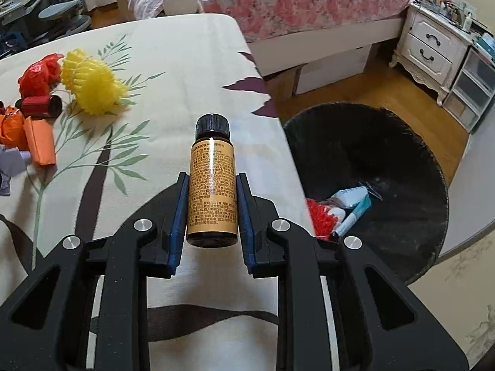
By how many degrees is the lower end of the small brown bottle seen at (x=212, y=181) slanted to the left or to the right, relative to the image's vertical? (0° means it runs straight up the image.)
to the left by 2°
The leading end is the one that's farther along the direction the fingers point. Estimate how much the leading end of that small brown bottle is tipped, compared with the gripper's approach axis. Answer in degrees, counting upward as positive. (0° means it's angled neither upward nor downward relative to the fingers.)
34
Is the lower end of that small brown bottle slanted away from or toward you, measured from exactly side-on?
toward me
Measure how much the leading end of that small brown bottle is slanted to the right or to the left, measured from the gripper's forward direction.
to the right by 1°
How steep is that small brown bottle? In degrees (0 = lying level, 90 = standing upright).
3°
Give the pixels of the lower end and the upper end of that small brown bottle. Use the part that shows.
(x=210, y=248) and (x=213, y=114)
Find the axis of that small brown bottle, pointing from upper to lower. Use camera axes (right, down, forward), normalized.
(0.06, 0.90, -0.43)
